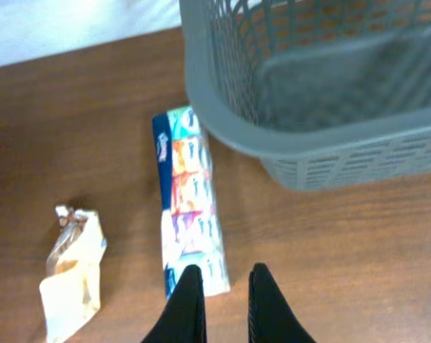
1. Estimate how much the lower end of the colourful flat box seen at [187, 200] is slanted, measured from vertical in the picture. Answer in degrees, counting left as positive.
-6
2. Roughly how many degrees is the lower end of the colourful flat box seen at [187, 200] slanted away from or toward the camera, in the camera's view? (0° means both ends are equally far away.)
17° toward the camera.
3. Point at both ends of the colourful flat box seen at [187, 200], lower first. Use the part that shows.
[198, 298] and [177, 107]
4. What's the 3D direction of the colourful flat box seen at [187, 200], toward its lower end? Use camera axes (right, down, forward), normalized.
[0.14, 0.93, -0.34]
